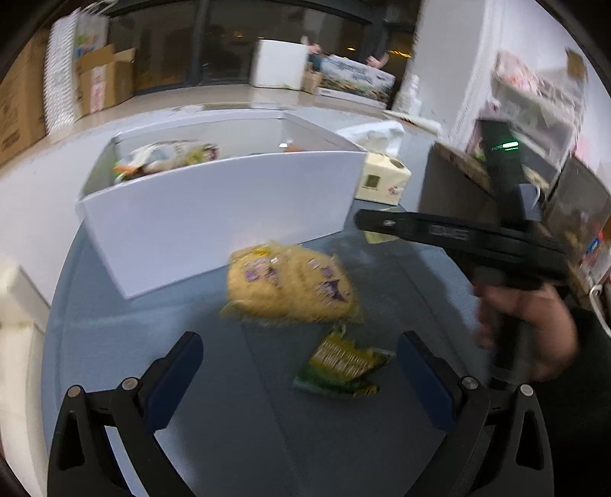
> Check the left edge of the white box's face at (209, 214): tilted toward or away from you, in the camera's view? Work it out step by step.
Normal (right, down, forward): x=0.53, y=0.65, z=-0.55
Result: toward me
